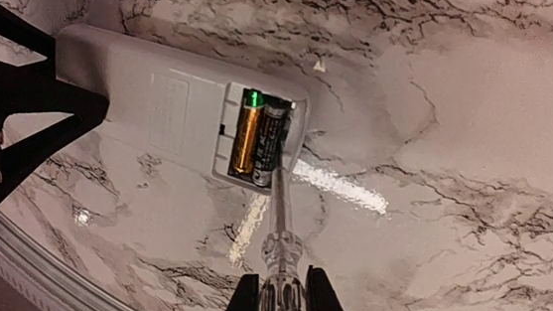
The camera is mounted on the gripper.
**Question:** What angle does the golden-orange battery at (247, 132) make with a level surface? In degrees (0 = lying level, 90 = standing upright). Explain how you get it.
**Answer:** Ends: upper (255, 90); lower (239, 174)
Axis, lower to upper (right, down, forward): (0.20, -0.85, -0.49)
Up: (-0.20, 0.40, -0.90)
Result: 4°

